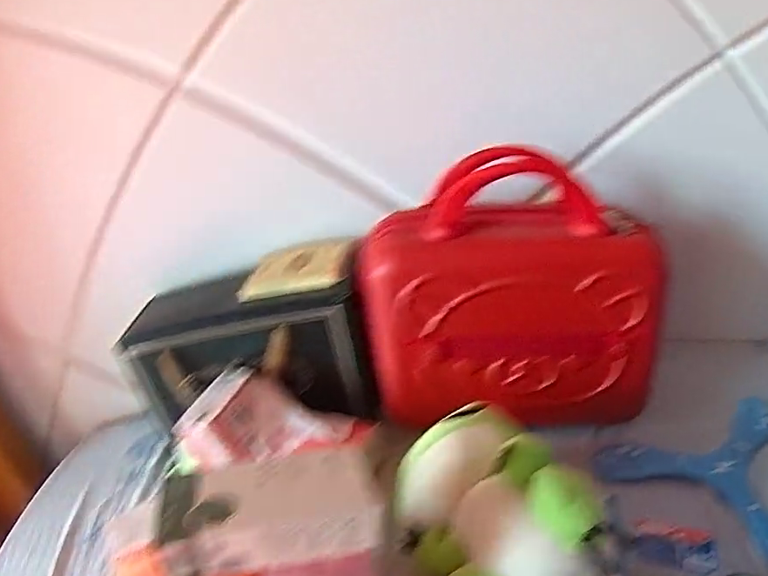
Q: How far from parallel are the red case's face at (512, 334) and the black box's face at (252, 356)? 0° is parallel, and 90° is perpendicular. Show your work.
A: Normal (right, down, forward): [-0.10, 0.39, -0.92]
Other normal: [-0.09, 0.42, -0.90]
Result: 2°.
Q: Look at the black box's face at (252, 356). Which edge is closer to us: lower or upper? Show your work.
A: Normal (right, down, forward): [-0.09, 0.42, -0.90]
Result: Upper.
